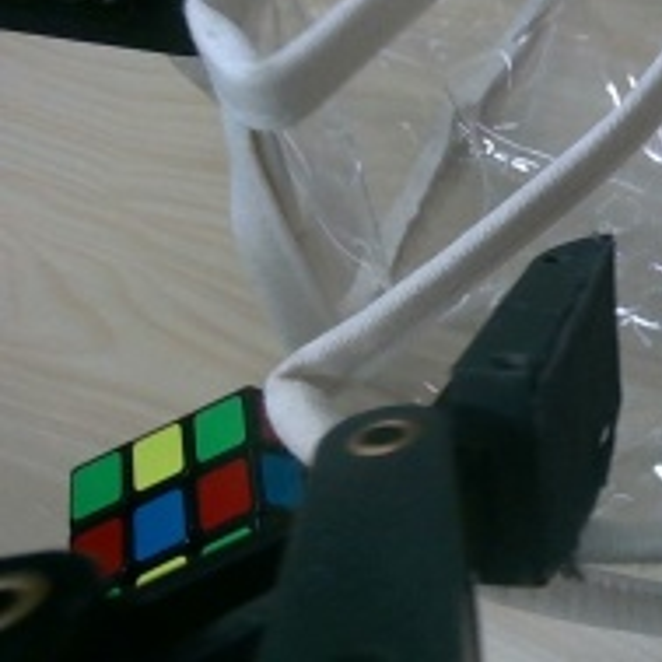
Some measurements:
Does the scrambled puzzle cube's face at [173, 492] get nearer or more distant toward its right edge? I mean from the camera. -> Nearer.
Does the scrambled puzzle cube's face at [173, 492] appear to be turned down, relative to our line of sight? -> No.
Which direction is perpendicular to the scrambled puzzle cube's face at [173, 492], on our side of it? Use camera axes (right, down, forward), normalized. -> [-0.60, -0.31, -0.74]
